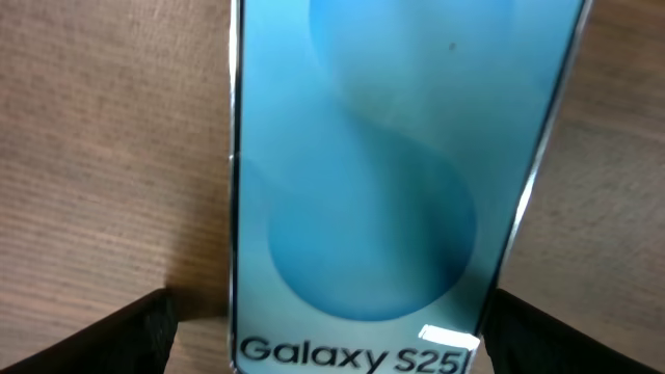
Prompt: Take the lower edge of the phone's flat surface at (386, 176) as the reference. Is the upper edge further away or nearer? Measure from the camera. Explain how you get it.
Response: Normal (right, down, forward): (0.04, 0.32, -0.95)
Result: Nearer

